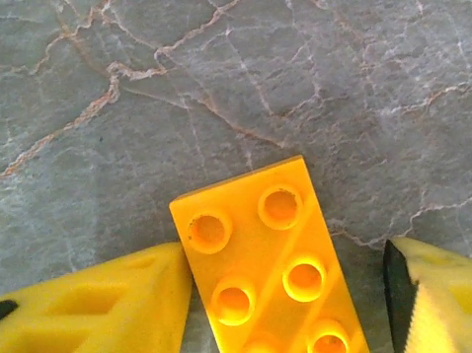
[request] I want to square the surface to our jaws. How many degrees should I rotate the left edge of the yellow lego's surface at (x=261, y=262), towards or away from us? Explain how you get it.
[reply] Normal (right, down, forward): x=-0.13, y=0.17, z=-0.98
Line between the fingertips: x=0.99, y=0.00, z=-0.15
Result: turn it 1° away from us
